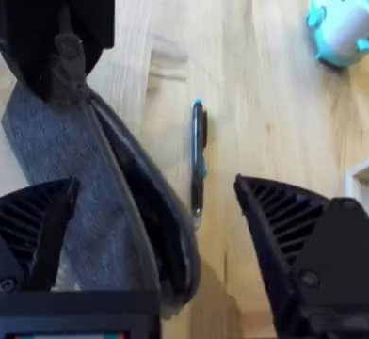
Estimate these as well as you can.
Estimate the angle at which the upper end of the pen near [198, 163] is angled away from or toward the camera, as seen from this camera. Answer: 30° away.
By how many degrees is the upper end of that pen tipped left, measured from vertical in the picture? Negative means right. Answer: -2
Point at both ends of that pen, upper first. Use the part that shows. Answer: [200, 99] and [196, 228]
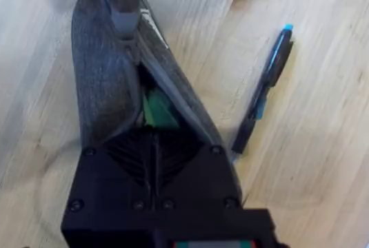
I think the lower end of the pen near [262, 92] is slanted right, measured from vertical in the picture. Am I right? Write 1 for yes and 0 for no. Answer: 0
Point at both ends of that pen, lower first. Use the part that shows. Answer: [235, 152] and [292, 25]
